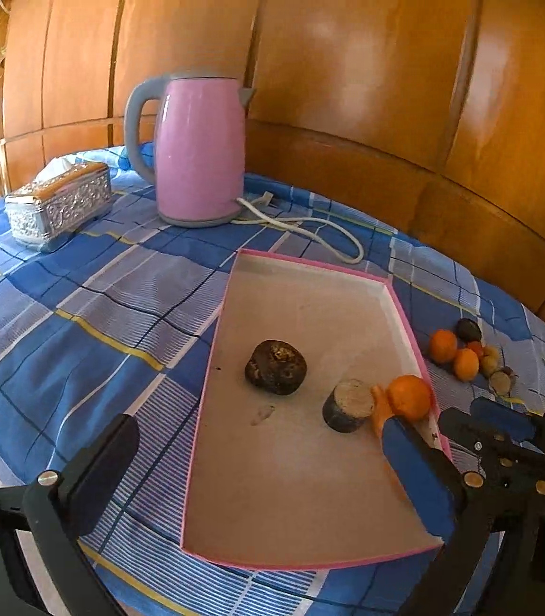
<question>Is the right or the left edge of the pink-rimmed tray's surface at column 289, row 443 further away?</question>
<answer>The right edge.</answer>
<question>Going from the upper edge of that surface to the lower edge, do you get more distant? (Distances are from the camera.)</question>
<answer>No.</answer>
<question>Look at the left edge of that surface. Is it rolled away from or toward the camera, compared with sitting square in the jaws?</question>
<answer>Toward the camera.</answer>
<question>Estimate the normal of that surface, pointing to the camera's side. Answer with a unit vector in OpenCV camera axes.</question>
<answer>[0.19, -0.75, -0.64]</answer>
